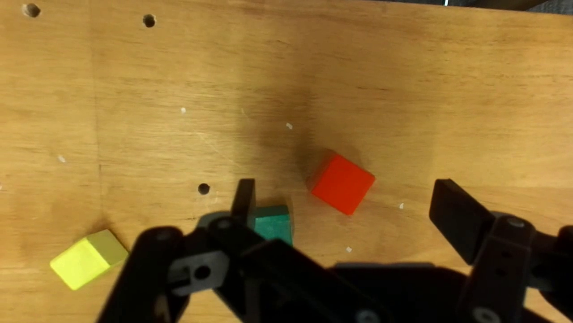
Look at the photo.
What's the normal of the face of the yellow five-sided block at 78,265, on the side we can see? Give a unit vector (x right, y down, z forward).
x=0.07, y=0.15, z=-0.99
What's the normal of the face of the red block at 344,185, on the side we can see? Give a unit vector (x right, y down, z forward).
x=0.08, y=0.10, z=-0.99
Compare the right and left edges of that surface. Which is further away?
right
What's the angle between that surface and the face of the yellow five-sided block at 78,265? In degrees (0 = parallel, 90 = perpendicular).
3°
